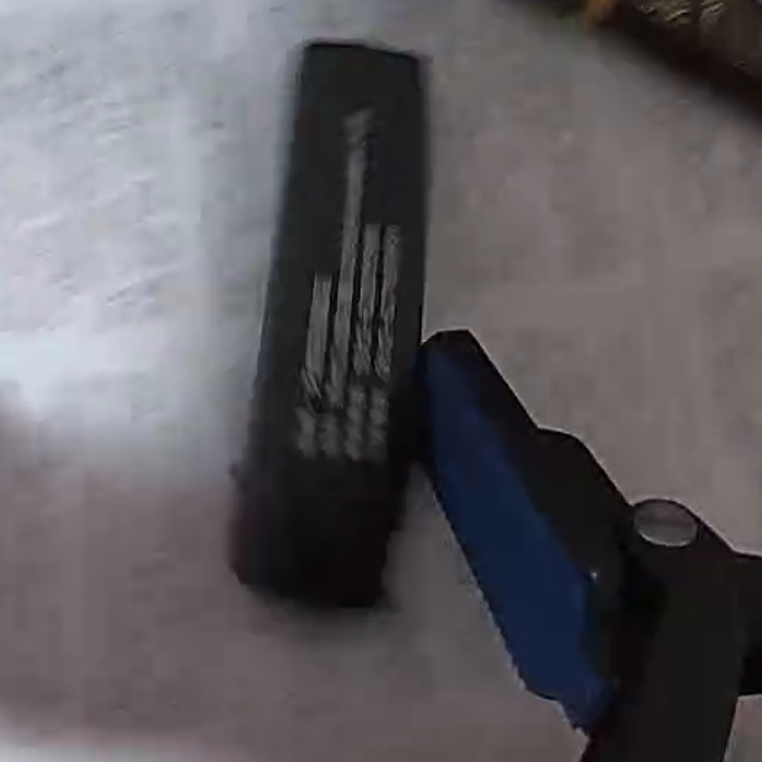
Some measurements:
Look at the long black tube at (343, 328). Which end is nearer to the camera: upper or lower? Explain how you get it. Ends: upper (362, 42); lower (307, 610)
Axis, lower to upper (right, down, forward): [0.07, -0.97, 0.22]
Result: The lower end
